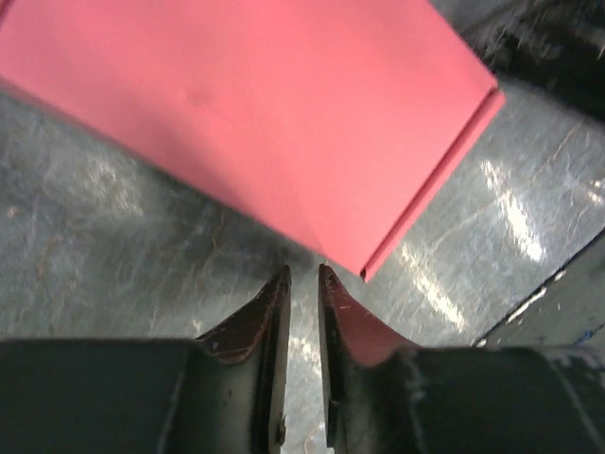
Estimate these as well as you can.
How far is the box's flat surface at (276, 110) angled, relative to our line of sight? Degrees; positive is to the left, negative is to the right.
-13
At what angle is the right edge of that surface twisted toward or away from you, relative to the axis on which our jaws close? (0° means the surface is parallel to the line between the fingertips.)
17 degrees away
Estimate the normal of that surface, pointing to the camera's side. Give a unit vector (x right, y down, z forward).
x=0.29, y=0.36, z=-0.89
